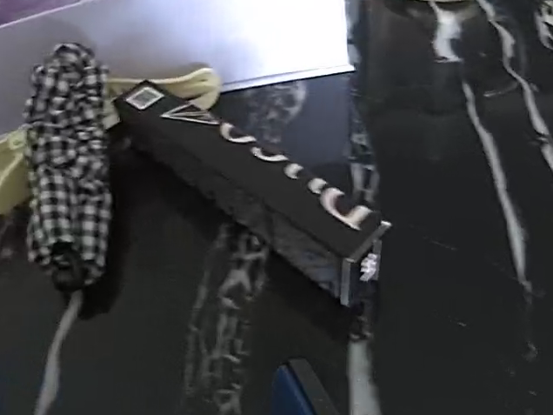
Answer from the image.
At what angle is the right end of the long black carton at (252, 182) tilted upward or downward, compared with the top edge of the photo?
35 degrees down.
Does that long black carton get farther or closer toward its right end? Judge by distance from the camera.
Closer.
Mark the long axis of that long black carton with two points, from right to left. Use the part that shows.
(379, 276) and (121, 93)
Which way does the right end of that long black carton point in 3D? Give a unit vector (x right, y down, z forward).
(0.71, 0.51, -0.49)
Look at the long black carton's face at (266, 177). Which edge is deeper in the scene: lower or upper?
Upper.
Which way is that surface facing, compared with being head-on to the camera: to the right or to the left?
Left.
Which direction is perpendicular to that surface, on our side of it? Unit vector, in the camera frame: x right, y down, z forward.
(-0.12, -0.62, -0.78)
